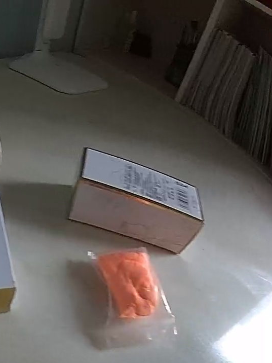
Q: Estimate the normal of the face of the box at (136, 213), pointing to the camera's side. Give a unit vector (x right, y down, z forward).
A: (0.02, 0.59, -0.81)
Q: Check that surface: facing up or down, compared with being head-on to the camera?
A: down
